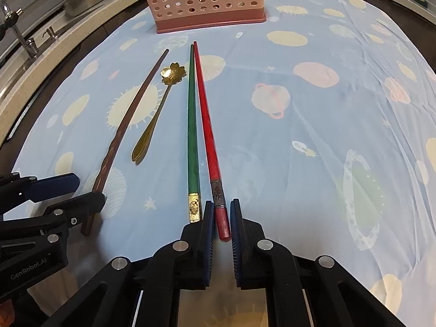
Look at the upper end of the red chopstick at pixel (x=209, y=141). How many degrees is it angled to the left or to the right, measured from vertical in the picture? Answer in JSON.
{"direction": "left", "degrees": 9}

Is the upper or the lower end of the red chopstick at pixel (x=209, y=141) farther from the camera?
upper

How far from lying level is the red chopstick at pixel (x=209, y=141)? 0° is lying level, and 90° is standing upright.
0 degrees

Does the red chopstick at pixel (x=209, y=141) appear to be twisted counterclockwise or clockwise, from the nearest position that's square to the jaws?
CCW

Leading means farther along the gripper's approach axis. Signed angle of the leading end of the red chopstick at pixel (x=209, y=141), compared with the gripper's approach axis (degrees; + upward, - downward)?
45

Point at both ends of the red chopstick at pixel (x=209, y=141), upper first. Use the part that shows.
(x=195, y=41) and (x=225, y=241)

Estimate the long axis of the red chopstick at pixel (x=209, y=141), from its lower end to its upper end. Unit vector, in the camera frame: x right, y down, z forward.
(-0.15, -0.87, 0.48)

